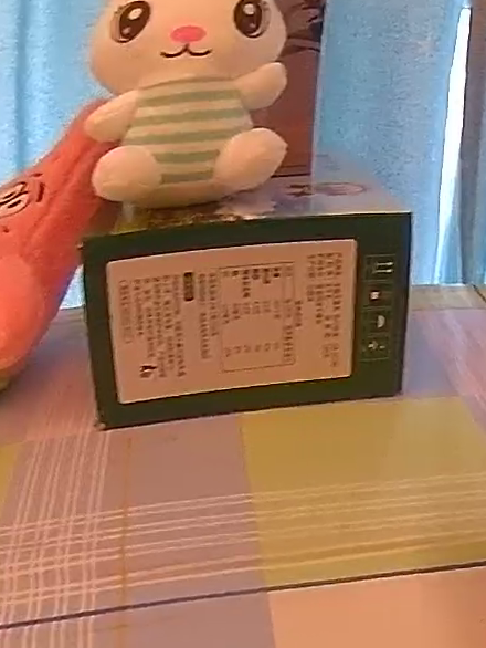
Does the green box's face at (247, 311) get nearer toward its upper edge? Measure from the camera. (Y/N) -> Y
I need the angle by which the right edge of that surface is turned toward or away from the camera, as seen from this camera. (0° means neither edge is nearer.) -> away by 3°
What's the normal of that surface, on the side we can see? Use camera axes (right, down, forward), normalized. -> [0.05, 0.31, -0.95]
